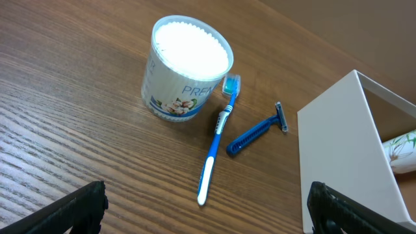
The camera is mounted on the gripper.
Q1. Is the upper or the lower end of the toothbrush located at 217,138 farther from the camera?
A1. the upper end

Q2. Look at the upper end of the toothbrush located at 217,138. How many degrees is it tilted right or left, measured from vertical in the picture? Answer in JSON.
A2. {"direction": "right", "degrees": 17}

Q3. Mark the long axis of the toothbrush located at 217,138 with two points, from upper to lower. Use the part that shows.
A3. 236,74 and 197,204

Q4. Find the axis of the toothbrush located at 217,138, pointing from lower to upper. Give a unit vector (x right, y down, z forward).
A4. [0.27, -0.74, 0.62]

